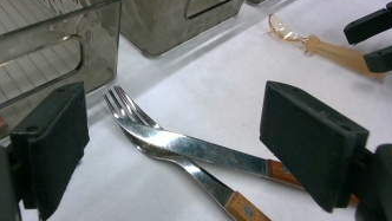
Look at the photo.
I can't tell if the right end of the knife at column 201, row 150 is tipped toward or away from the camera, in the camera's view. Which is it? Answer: Away.
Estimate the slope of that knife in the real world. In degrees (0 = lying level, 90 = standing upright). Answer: 2°.
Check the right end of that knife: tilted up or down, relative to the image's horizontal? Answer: Down.
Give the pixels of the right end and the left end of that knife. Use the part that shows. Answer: column 302, row 179 and column 114, row 124
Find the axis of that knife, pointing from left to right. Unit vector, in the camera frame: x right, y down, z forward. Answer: [0.96, 0.26, 0.08]
